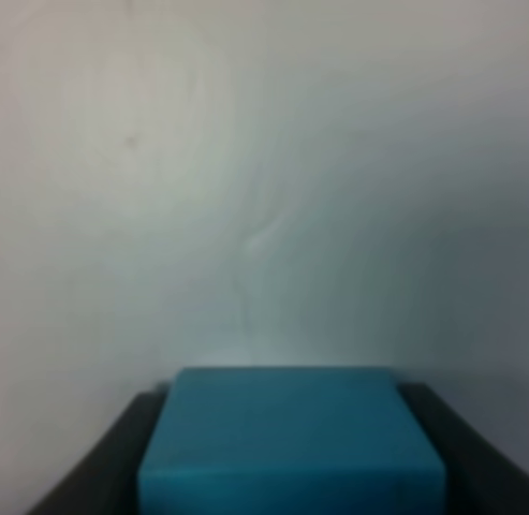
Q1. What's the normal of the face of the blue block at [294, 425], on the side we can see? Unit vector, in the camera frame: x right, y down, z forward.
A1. x=0.01, y=-0.95, z=-0.30

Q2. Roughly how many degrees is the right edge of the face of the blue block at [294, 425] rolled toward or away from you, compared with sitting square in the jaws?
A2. 1 degree toward.

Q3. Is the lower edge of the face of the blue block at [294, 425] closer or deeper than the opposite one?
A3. Closer.

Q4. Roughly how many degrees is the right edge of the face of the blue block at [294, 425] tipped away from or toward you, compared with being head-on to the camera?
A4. 3 degrees away.

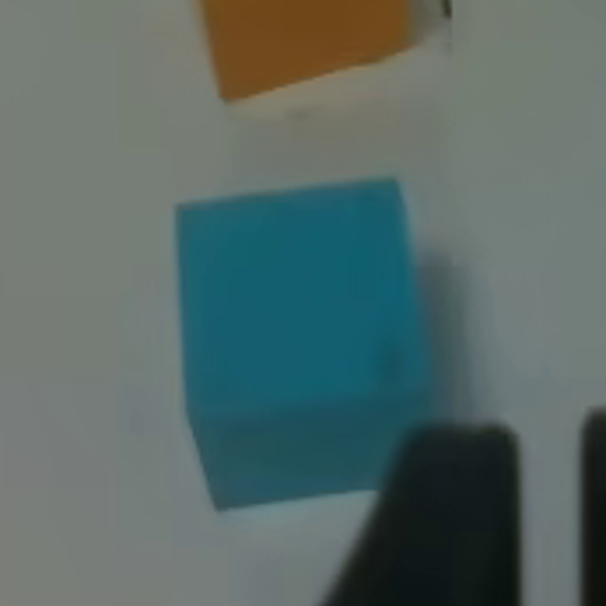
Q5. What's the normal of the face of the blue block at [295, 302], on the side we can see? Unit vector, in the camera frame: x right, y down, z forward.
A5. x=-0.09, y=-0.44, z=-0.89

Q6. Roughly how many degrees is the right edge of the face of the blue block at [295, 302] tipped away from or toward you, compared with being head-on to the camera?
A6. 6 degrees toward.

